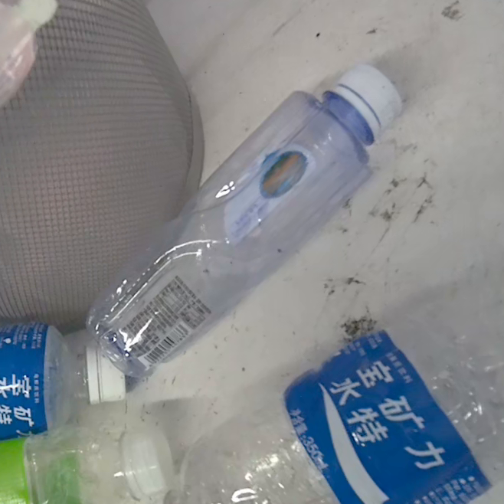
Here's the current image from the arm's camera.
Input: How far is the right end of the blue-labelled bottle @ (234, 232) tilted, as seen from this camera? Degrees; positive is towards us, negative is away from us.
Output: -6
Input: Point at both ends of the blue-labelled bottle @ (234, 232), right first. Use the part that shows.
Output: (389, 80) and (107, 357)
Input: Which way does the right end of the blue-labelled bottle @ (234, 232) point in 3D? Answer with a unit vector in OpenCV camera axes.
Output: [0.73, -0.68, 0.09]
